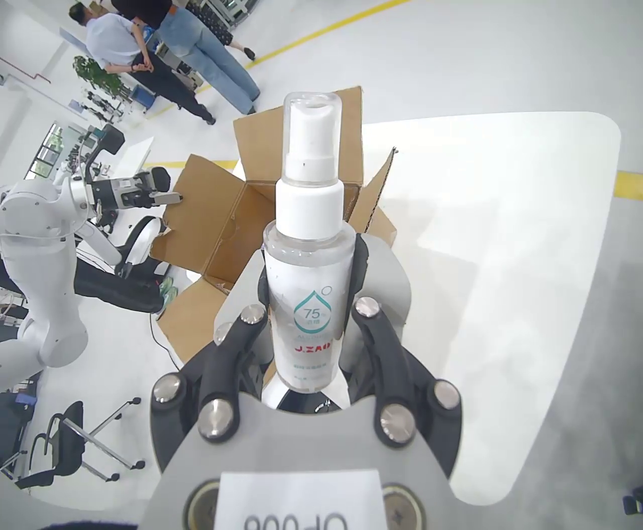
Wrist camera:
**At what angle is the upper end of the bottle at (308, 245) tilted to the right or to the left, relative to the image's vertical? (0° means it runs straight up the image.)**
right by 1 degree

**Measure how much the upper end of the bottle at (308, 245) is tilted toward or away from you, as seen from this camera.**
toward by 25 degrees

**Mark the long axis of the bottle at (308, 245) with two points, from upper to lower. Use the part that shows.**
(311, 92) and (305, 392)

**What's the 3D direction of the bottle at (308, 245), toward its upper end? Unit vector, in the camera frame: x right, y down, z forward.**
[0.04, -0.93, -0.38]

